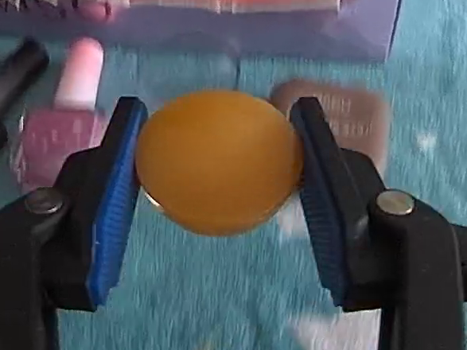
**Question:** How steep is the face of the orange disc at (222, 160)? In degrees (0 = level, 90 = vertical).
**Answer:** 19°

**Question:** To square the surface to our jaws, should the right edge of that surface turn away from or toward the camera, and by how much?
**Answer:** Turn it toward the camera by 2°

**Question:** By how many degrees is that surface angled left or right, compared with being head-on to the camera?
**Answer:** Right by 3°

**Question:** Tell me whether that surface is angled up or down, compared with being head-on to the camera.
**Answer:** Up

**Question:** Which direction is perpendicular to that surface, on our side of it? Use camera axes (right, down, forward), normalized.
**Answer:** (0.06, -0.27, -0.96)

